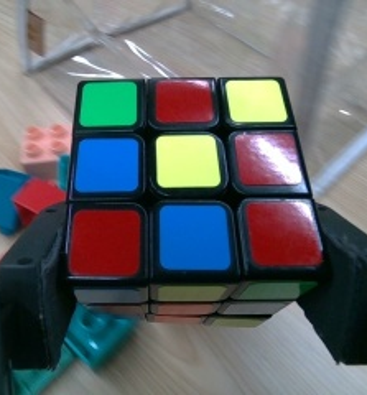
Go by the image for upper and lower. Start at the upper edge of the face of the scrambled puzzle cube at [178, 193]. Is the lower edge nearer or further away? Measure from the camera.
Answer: nearer
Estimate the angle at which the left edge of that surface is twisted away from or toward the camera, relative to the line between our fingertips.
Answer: away by 1°
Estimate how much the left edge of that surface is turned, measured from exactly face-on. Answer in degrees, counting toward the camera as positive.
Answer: 3
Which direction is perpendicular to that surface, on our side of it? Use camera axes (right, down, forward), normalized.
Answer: x=0.06, y=-0.44, z=-0.90
